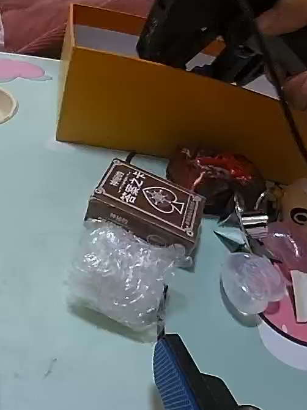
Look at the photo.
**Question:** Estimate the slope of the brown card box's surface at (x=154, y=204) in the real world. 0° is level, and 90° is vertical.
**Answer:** 2 deg

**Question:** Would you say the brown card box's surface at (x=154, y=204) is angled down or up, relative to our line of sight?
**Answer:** up

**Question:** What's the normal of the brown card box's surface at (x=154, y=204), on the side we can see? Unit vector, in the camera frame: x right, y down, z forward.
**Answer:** (0.35, -0.71, -0.61)

